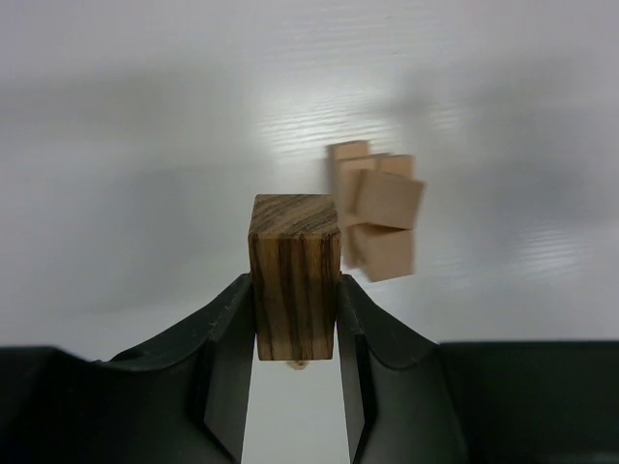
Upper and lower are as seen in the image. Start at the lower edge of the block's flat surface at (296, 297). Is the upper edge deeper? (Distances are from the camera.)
No
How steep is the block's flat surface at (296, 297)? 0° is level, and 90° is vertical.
12°
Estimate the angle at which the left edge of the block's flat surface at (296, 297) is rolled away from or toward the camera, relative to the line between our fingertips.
Toward by 2°
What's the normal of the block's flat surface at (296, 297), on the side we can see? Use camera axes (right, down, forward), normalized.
x=0.03, y=0.42, z=-0.91
